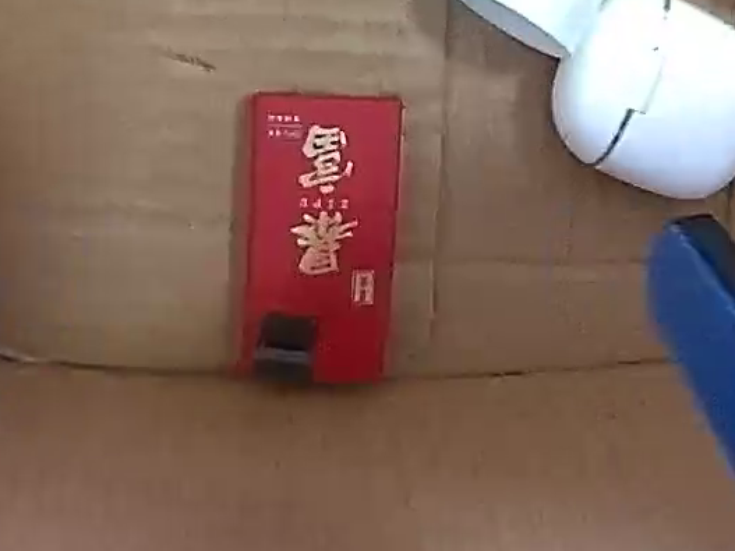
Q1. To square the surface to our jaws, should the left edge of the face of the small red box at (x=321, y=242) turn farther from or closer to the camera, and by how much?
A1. Turn it farther from the camera by 3°.

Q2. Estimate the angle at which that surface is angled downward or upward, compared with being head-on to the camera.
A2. Down by 13°.

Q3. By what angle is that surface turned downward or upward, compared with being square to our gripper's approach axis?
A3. Up by 20°.

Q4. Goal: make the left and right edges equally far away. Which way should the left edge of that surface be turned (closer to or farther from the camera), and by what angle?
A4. Turn it farther from the camera by 5°.

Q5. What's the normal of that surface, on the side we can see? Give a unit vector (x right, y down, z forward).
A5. x=0.13, y=0.27, z=-0.95

